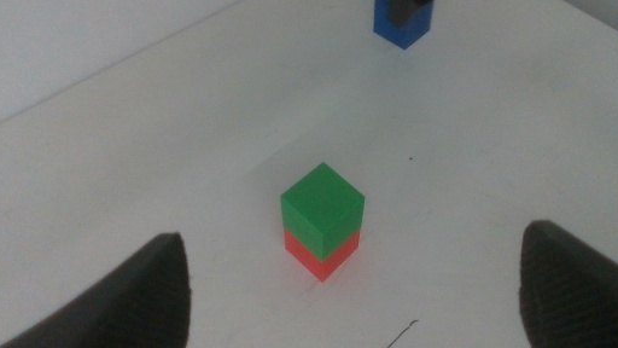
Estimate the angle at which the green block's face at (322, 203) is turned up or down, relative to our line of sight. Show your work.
Normal (right, down, forward): x=-0.05, y=-0.45, z=-0.89
Result: 24° up.
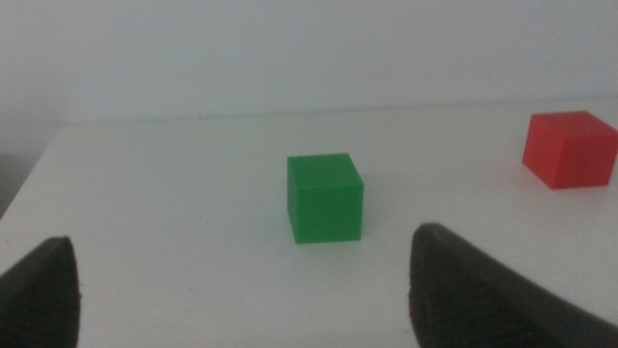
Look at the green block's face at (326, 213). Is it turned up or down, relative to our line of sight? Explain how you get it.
Normal (right, down, forward): x=0.12, y=0.53, z=-0.84
Result: Down.
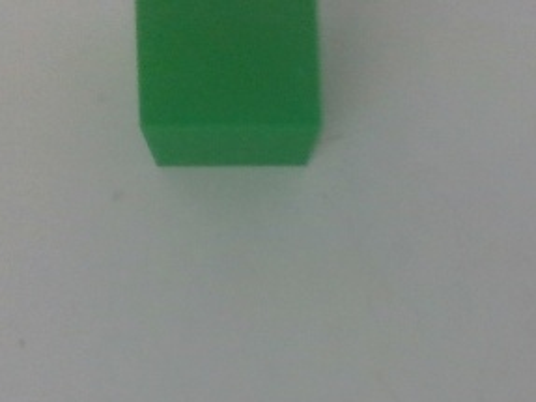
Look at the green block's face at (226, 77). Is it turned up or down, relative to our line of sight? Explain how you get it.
Normal (right, down, forward): x=0.01, y=-0.21, z=-0.98
Result: Up.
